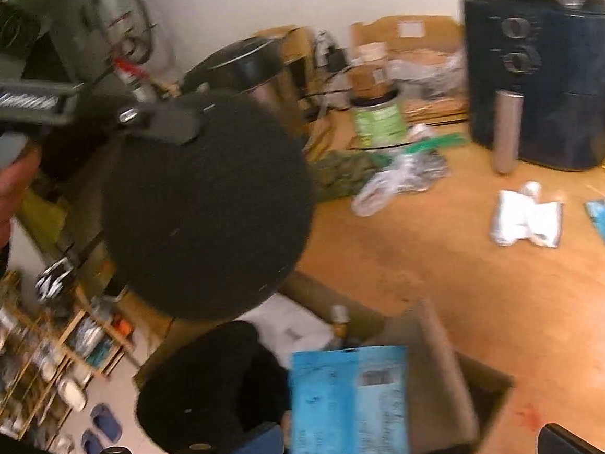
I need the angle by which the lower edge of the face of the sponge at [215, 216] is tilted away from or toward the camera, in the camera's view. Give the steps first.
Normal (right, down, forward): [0.05, -0.10, -0.99]
Result: Toward by 7 degrees.
